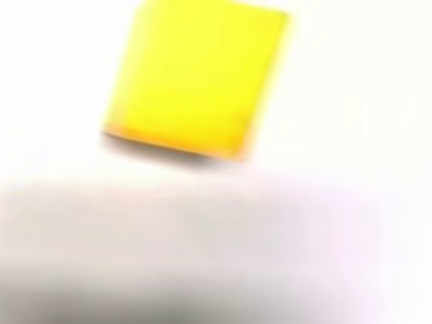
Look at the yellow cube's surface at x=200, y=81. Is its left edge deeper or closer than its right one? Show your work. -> Normal (right, down, forward): [0.32, 0.10, -0.94]
Result: closer
